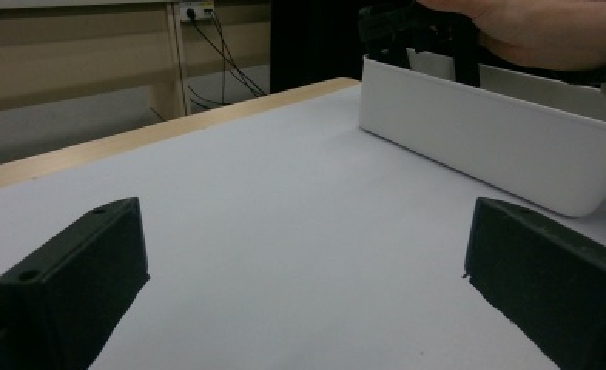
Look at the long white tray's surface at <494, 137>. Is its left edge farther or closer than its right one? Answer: Farther
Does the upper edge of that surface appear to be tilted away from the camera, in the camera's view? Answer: Nope
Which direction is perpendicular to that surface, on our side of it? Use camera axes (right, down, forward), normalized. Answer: x=-0.71, y=0.40, z=-0.58
